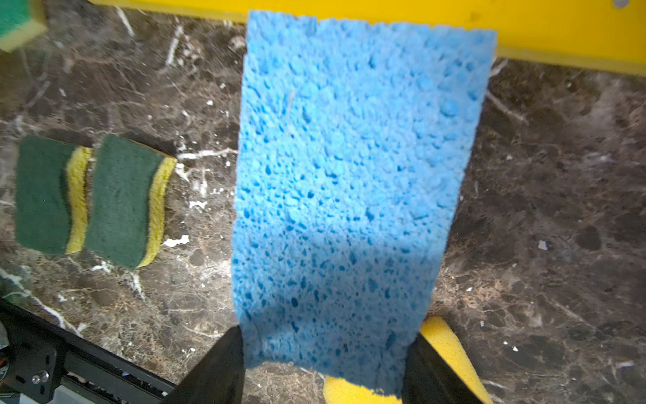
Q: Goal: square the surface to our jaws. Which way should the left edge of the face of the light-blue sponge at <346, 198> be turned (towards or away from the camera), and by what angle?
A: Turn it 9 degrees towards the camera
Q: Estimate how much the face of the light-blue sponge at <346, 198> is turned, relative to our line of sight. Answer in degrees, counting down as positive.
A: 7
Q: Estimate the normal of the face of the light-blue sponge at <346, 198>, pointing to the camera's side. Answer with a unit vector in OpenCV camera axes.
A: x=-0.13, y=0.13, z=-0.98
